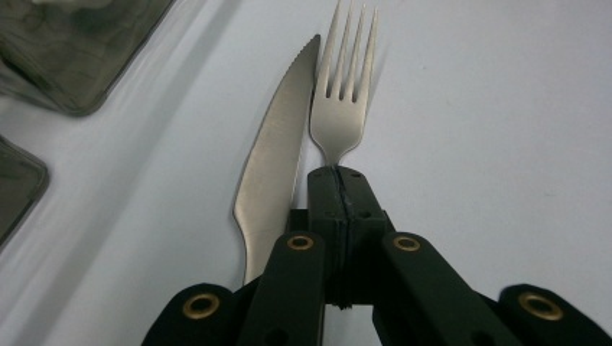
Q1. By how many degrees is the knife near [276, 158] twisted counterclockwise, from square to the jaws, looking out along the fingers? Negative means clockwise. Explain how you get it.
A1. Ends: upper [309, 32]; lower [244, 283]
Axis, lower to upper (right, down, forward): [0.19, -0.89, 0.41]
Fingers: [0.00, -0.32, 0.95]
Result: -14

